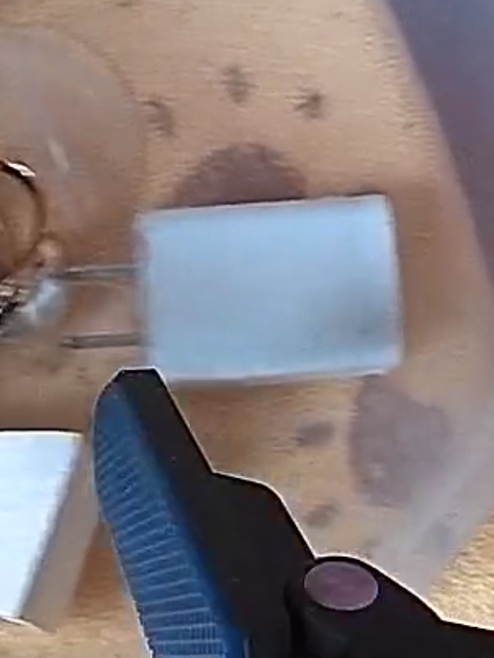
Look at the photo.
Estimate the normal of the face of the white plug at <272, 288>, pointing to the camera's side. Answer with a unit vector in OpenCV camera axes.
x=0.04, y=-0.10, z=-0.99
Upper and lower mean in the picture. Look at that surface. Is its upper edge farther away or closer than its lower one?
Farther away.
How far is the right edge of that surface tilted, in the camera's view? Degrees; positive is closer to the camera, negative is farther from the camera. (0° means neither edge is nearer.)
-4
